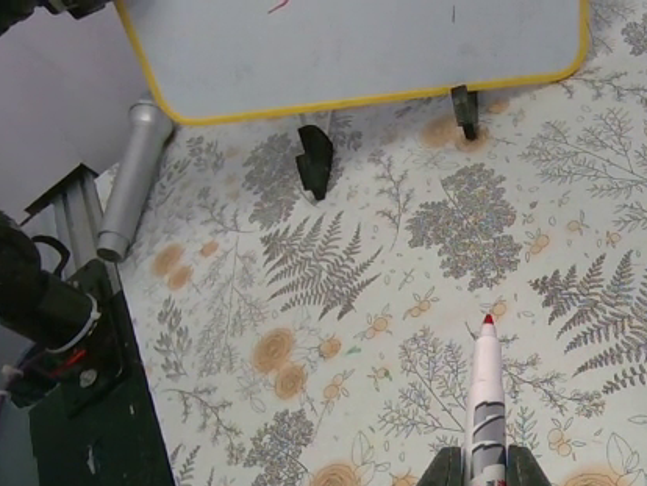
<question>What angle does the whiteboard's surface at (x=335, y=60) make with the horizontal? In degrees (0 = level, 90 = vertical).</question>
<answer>73 degrees.</answer>
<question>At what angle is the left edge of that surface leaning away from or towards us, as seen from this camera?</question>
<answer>Away by 6 degrees.</answer>
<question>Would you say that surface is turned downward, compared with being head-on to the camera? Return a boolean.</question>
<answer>True</answer>
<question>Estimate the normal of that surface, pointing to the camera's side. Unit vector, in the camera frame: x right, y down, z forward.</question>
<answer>(-0.11, 0.45, -0.89)</answer>
